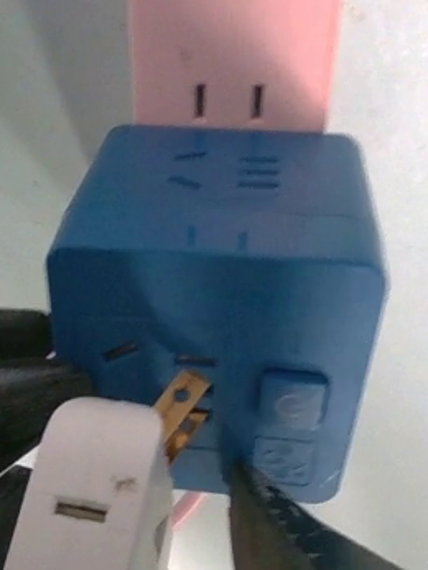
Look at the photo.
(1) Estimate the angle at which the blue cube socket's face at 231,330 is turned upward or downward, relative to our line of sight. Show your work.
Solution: Normal (right, down, forward): x=-0.08, y=0.47, z=-0.88
Result: 32 degrees down
